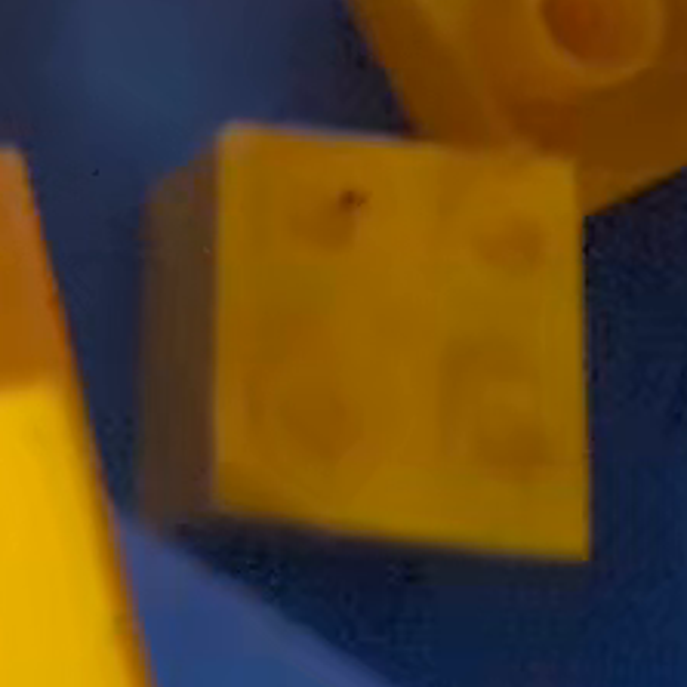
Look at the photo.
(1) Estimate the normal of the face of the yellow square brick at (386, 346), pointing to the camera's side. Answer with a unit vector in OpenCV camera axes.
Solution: (0.23, -0.09, -0.97)
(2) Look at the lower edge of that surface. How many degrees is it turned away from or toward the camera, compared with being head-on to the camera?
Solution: toward by 5 deg
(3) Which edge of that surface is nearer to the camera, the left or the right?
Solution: left
